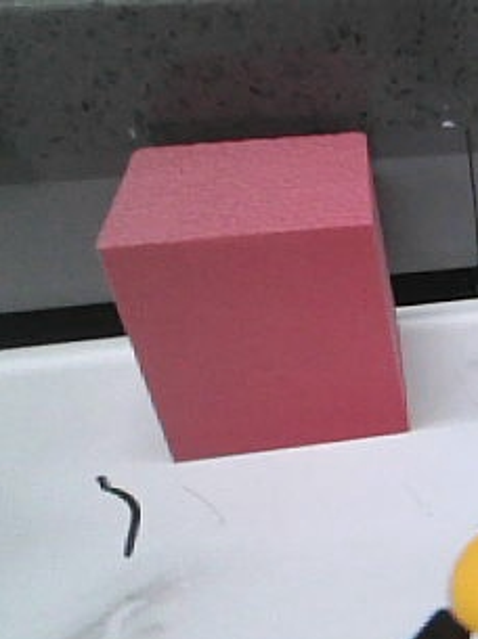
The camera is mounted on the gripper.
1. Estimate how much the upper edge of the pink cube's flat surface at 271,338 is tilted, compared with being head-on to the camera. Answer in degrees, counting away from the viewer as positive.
-32
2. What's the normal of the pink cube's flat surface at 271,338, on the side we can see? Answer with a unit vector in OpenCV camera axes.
[-0.07, 0.51, -0.86]
